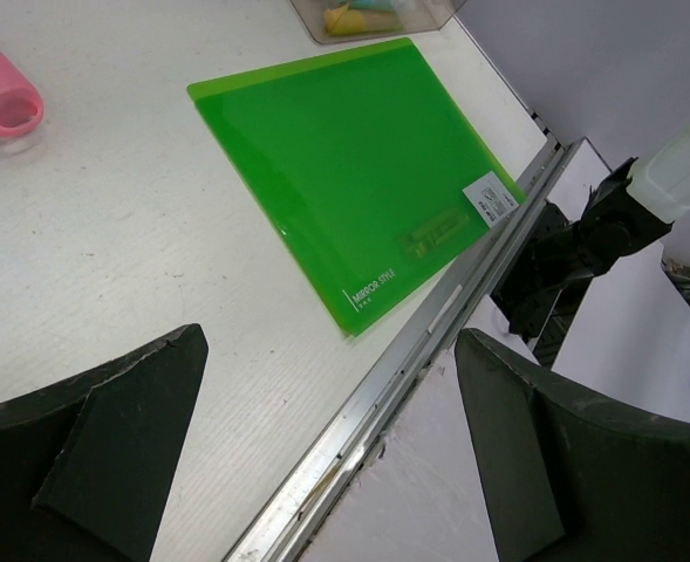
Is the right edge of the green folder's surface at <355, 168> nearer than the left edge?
No.
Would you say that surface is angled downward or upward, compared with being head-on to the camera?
Upward.
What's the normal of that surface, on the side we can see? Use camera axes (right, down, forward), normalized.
(0.48, -0.34, -0.81)
